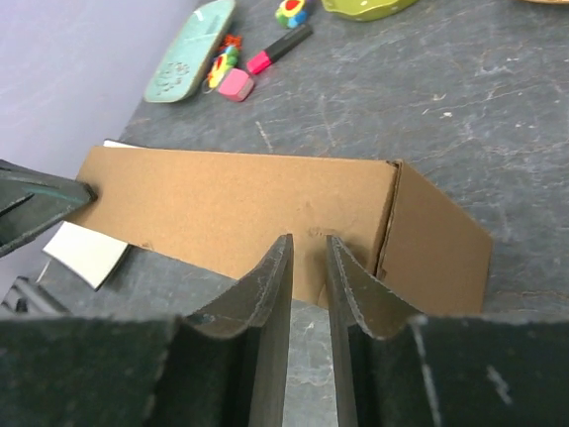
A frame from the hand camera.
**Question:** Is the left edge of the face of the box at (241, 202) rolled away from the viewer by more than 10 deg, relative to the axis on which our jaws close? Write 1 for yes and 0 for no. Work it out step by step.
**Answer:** Normal (right, down, forward): [-0.61, -0.28, -0.74]
Line between the fingertips: [1.00, 0.00, -0.08]
Result: 1

